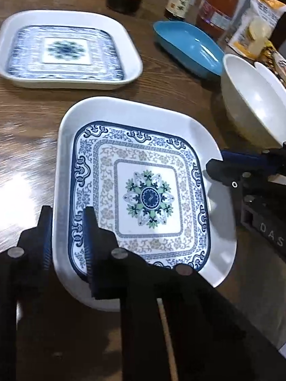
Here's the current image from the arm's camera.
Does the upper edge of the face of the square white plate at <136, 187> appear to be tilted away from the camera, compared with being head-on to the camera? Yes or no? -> yes
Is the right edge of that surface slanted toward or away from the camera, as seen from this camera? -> away from the camera
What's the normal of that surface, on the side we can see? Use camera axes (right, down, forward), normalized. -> x=0.46, y=-0.27, z=-0.84
